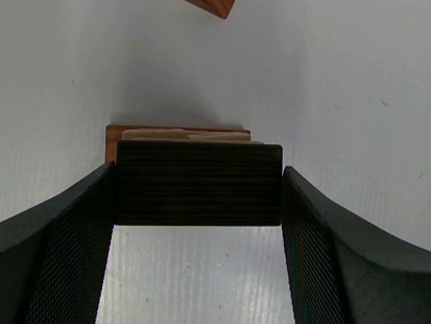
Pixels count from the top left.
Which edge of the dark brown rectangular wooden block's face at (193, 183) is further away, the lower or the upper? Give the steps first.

Normal (right, down, forward): x=0.12, y=0.09, z=-0.99
Result: The lower edge.

